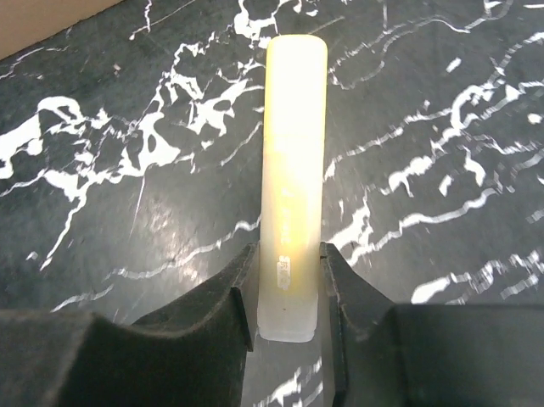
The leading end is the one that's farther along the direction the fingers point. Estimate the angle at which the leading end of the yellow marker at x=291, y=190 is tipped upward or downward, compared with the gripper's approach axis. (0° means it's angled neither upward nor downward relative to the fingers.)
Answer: Upward by 44 degrees
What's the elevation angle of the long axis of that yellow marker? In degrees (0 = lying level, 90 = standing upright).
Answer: 0 degrees
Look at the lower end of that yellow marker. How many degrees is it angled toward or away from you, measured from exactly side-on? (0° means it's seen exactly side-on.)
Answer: Away from me by 2 degrees
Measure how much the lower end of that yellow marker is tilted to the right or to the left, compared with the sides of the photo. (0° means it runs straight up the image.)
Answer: To the left by 2 degrees
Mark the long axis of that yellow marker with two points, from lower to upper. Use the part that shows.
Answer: x=287, y=342 and x=296, y=34
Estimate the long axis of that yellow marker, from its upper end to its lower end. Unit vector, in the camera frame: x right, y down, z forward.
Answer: (-0.03, 1.00, 0.06)
